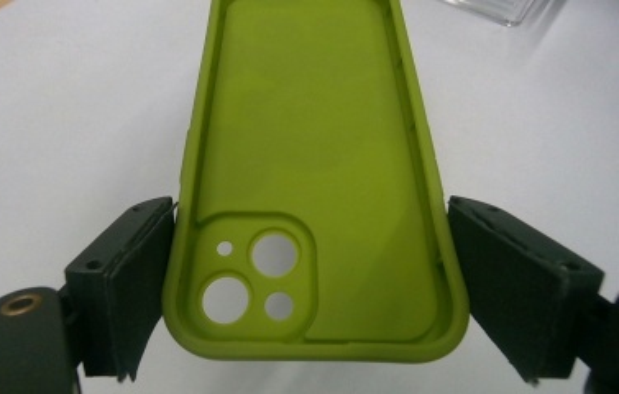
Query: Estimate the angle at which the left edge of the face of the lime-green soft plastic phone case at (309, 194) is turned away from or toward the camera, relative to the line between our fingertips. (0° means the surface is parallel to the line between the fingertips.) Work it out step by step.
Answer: Normal (right, down, forward): (0.06, -0.47, -0.88)
Line between the fingertips: (0.99, 0.00, 0.11)
Result: Away by 2°.
